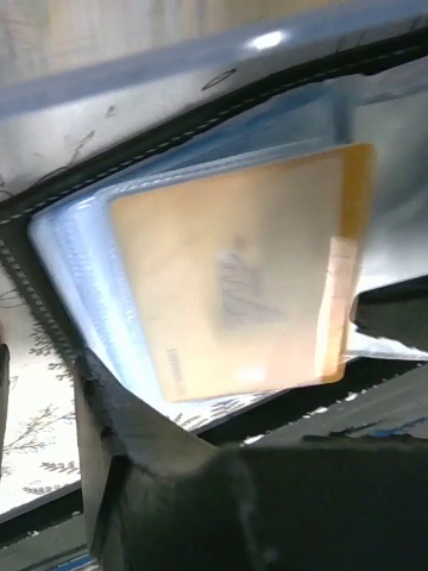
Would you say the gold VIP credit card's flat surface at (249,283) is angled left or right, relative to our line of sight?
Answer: Right
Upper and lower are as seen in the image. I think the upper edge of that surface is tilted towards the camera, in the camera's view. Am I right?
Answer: Yep
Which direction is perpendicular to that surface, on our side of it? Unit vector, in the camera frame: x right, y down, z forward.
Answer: (0.28, 0.67, -0.69)
